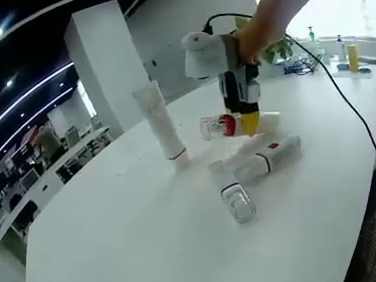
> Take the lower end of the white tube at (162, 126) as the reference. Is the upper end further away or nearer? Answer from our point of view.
nearer
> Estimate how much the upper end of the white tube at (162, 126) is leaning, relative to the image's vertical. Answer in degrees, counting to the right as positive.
-27
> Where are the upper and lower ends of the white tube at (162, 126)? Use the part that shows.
(142, 86) and (184, 166)
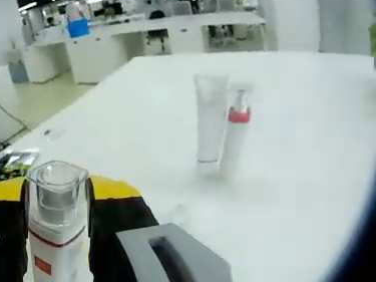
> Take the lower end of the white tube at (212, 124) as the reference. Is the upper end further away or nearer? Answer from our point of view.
nearer
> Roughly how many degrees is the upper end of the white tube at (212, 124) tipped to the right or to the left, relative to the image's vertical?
right by 3 degrees
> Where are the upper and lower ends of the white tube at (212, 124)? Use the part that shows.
(212, 74) and (206, 174)
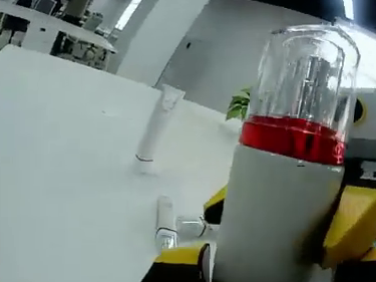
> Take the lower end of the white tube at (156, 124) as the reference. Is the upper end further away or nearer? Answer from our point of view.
nearer
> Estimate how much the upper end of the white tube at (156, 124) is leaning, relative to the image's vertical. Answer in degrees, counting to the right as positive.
25
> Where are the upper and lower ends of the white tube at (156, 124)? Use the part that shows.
(175, 87) and (140, 162)
